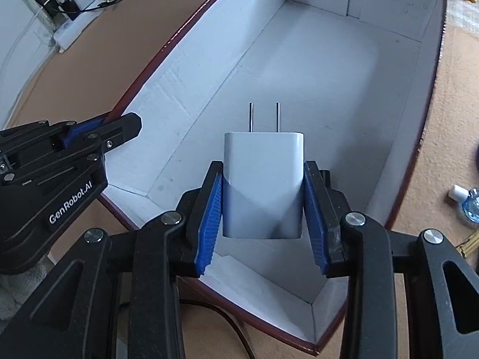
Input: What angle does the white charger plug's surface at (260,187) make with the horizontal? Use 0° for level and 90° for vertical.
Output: 17 degrees
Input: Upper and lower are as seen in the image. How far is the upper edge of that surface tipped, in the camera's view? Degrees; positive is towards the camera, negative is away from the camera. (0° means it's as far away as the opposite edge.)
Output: 5
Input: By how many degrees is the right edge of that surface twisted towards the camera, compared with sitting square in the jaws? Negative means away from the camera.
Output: 2
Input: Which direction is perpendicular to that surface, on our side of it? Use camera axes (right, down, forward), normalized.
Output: (-0.11, 0.05, -0.99)
